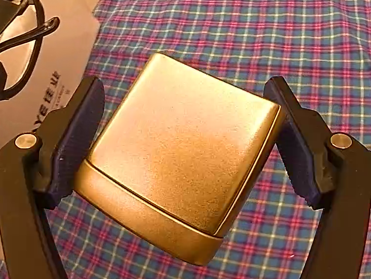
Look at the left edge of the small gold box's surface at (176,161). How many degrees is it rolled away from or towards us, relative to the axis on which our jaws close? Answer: away from us by 9°
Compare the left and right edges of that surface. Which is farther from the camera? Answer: the left edge
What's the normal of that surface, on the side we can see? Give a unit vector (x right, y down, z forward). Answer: x=-0.14, y=-0.15, z=-0.98
